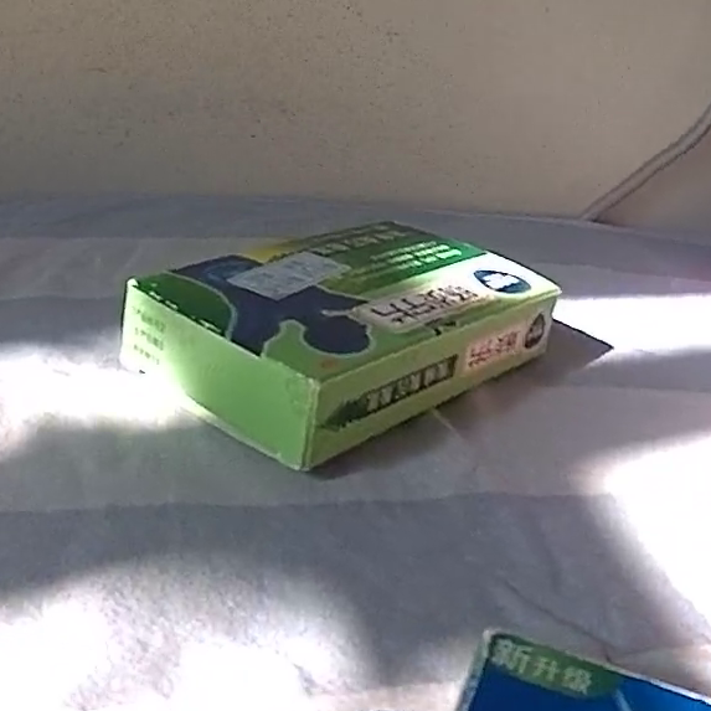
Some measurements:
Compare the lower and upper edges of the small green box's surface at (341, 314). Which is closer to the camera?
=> The lower edge
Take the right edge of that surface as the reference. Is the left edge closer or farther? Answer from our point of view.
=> Closer
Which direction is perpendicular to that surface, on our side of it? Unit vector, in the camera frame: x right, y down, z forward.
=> x=0.14, y=-0.88, z=-0.44
